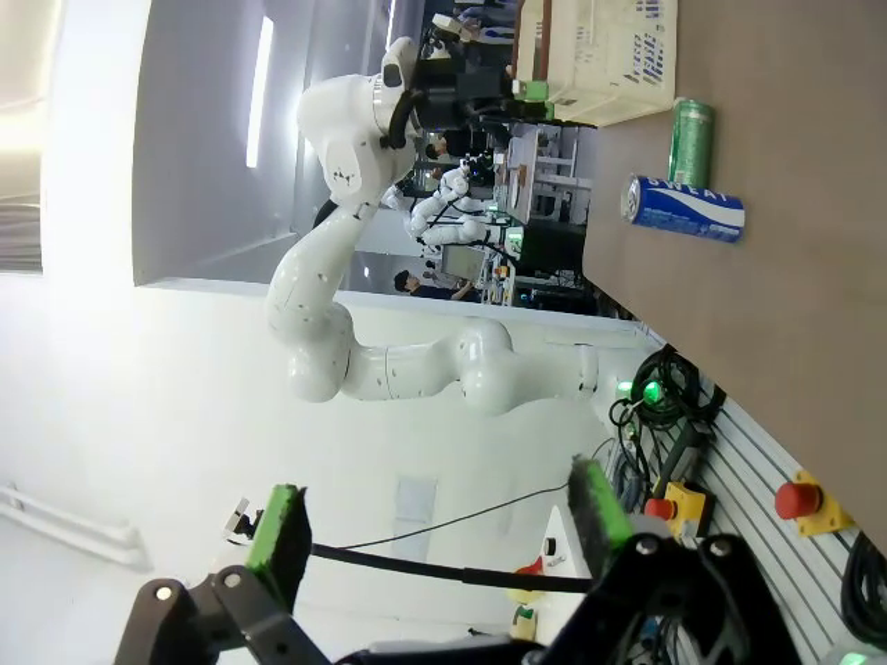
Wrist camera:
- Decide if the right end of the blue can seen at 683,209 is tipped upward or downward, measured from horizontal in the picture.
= down
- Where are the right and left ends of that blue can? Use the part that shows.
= 744,223 and 622,196
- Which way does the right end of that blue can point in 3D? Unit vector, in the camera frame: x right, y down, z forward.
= (0.99, 0.13, -0.05)
